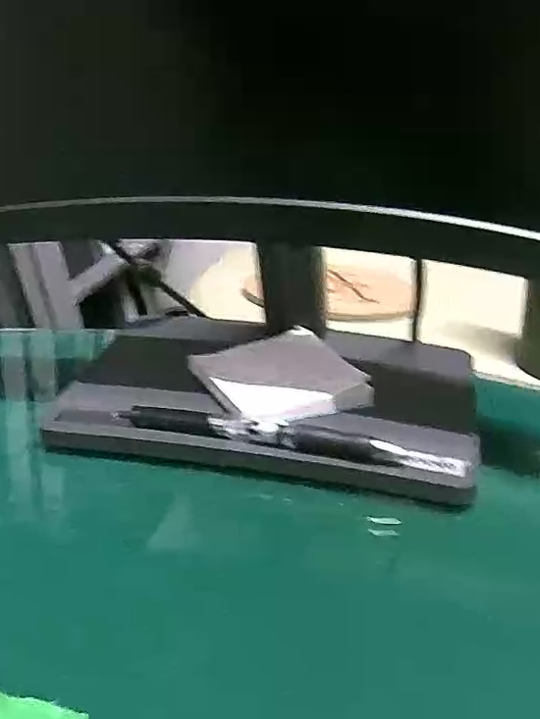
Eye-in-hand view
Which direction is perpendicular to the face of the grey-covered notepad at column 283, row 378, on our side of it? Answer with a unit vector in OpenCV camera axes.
(-0.05, -0.89, -0.46)
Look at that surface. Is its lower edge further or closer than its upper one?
closer
